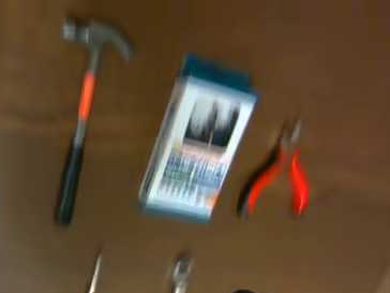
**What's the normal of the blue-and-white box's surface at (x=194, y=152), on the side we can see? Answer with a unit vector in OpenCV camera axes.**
x=0.52, y=0.18, z=-0.84

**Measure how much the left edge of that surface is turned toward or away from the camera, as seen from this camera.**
32 deg toward

